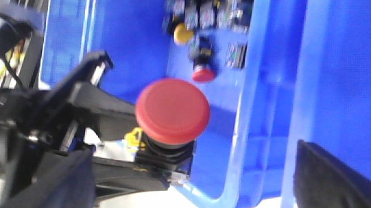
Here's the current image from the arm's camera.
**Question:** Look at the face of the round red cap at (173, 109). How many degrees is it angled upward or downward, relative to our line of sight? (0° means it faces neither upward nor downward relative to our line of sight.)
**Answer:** 29° upward

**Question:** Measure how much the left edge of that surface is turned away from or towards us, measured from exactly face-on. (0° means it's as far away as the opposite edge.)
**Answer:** 2° towards us

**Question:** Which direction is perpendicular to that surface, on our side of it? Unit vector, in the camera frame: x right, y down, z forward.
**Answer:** [0.06, -0.51, -0.86]

